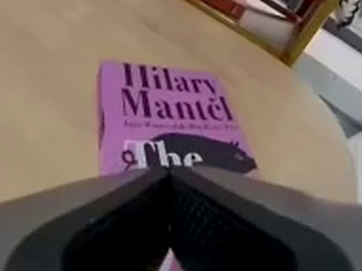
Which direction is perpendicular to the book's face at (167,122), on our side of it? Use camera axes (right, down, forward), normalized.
(0.36, -0.54, -0.76)
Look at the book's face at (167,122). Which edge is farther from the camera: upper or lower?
upper
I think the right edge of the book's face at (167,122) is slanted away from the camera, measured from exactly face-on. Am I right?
yes
